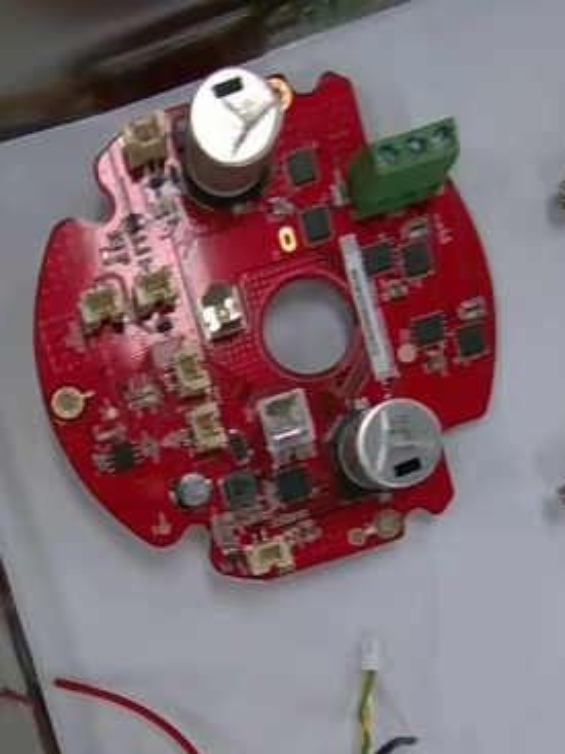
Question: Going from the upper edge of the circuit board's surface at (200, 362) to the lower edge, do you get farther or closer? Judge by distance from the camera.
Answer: closer

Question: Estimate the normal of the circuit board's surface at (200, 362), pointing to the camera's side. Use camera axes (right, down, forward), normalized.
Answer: (0.18, -0.17, -0.97)

